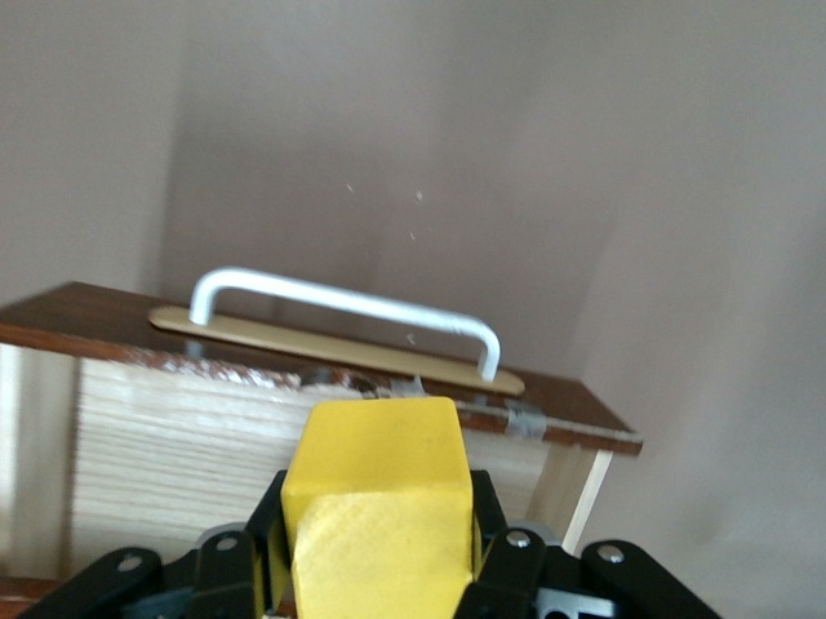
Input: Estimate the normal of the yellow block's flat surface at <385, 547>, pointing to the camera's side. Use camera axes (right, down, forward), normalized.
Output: [0.01, 0.20, -0.98]
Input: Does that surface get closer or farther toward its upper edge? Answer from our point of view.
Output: closer
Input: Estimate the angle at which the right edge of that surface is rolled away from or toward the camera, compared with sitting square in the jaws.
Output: 0 deg
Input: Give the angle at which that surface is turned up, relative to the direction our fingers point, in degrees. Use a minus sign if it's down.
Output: -5
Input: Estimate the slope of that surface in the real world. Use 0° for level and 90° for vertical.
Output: 9 deg
